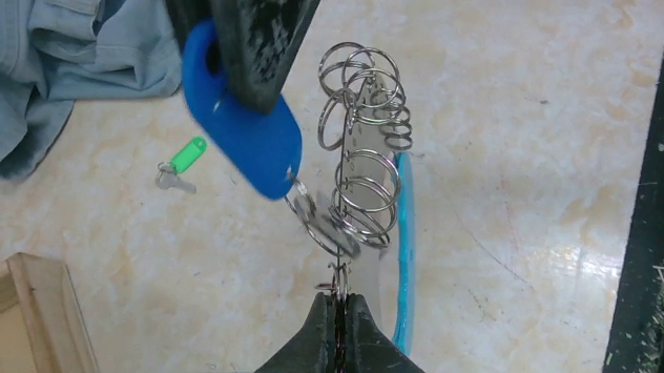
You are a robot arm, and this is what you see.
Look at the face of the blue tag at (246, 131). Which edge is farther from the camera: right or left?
the right edge
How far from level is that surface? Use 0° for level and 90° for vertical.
85°
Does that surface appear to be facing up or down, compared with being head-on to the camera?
down
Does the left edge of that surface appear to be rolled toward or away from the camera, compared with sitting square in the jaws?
toward the camera
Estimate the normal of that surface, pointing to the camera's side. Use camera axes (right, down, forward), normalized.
x=0.86, y=0.25, z=-0.44
